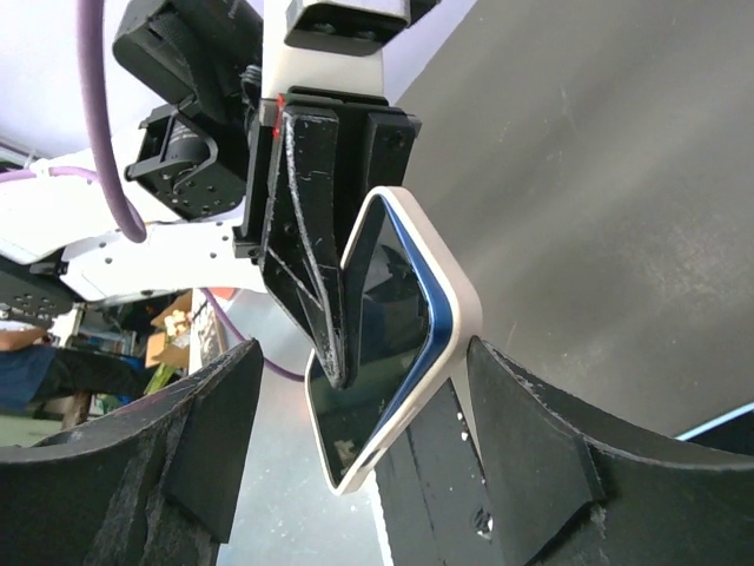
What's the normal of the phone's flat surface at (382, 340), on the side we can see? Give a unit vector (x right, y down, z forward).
(-0.91, 0.02, -0.42)
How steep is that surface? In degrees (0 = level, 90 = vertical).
23 degrees
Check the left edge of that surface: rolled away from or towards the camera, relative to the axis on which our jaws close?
away
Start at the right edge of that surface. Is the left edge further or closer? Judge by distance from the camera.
further
